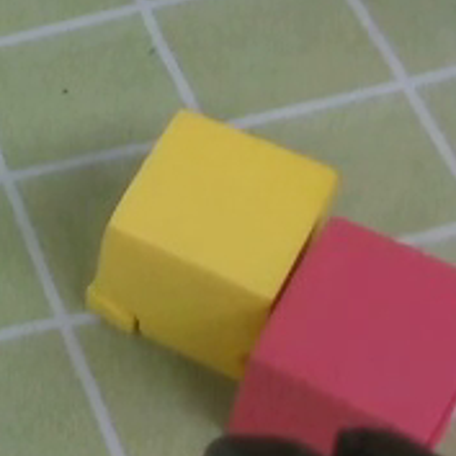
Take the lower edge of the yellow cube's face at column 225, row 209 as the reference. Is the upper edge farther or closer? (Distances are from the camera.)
Farther

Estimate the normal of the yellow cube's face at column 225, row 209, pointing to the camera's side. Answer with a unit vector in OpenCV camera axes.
(0.13, -0.52, -0.84)

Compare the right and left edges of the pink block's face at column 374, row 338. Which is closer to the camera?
Left

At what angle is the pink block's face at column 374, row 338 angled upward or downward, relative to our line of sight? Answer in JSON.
{"direction": "up", "degrees": 29}

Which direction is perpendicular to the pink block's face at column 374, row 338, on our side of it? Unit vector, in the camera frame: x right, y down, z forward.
(0.14, -0.52, -0.84)

